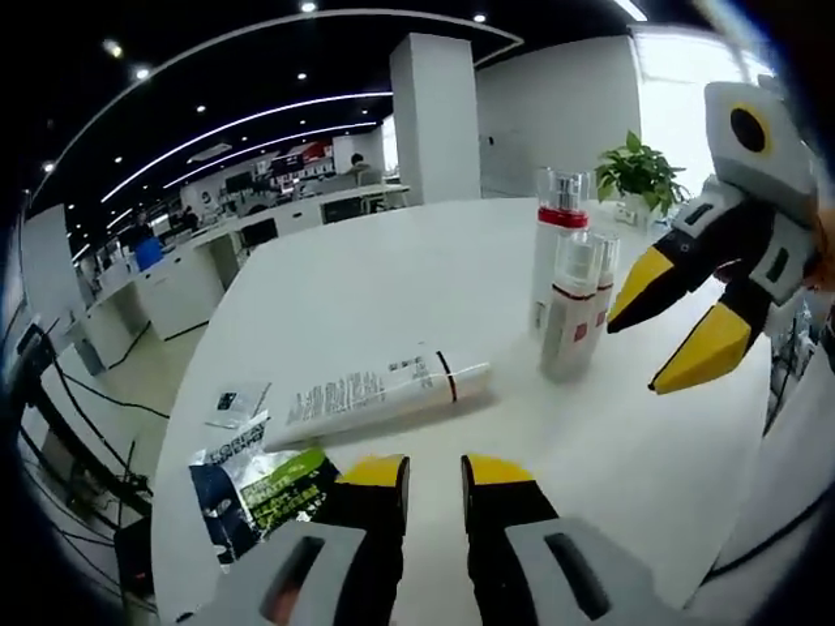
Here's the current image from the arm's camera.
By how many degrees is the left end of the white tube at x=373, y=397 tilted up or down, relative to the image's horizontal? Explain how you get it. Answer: Ends: left x=258, y=427; right x=487, y=361
Result: 16 deg down.
